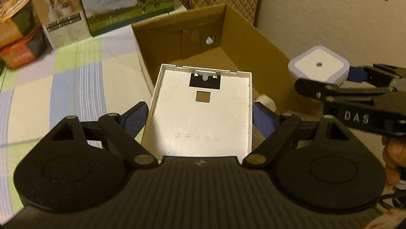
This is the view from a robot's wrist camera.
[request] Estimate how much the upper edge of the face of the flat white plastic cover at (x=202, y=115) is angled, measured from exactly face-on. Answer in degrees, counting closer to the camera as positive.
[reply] -21
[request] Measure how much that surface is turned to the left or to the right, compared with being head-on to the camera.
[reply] 0 degrees
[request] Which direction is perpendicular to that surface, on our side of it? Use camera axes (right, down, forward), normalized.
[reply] [0.00, -0.37, -0.93]
